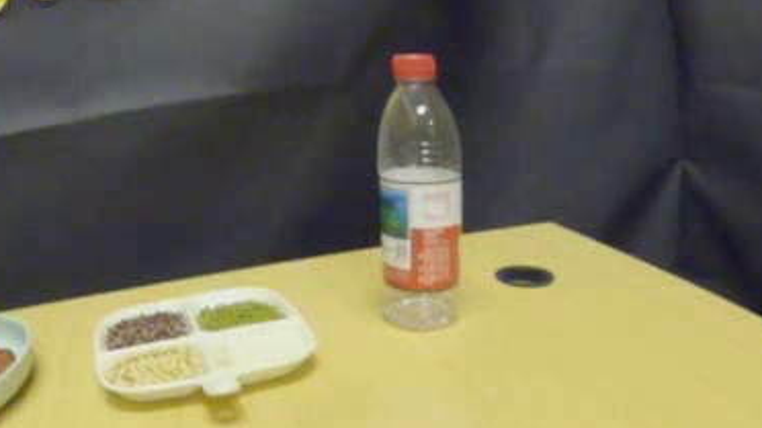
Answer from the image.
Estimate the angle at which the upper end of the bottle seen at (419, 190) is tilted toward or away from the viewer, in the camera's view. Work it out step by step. Ends: upper (413, 54); lower (416, 327)
Axis, lower to upper (right, down, forward): x=0.01, y=-0.99, z=-0.11
Result: 4 deg toward
